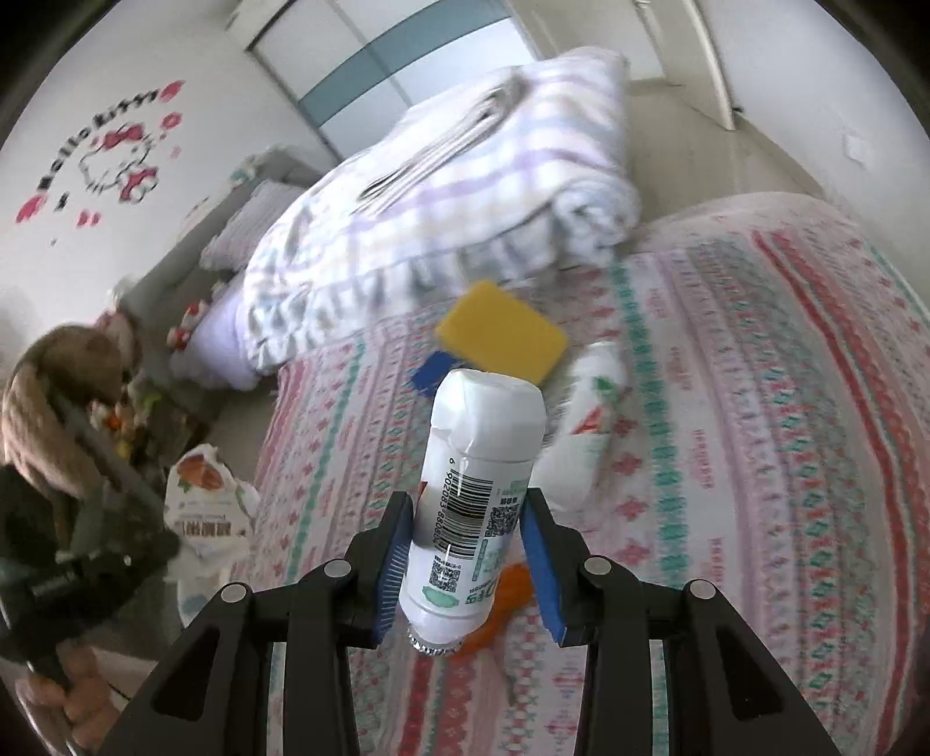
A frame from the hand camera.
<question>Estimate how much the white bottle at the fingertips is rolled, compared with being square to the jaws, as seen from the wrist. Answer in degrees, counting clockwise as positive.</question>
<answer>11</answer>
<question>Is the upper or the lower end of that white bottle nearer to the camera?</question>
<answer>The upper end.</answer>
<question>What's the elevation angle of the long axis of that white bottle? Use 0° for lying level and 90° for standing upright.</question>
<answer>35°.</answer>
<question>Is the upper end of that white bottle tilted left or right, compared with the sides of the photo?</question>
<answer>Right.</answer>
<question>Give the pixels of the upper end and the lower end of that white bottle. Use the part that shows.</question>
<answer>[498, 370] and [435, 656]</answer>
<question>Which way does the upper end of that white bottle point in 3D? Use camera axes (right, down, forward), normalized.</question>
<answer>[0.19, -0.98, -0.11]</answer>
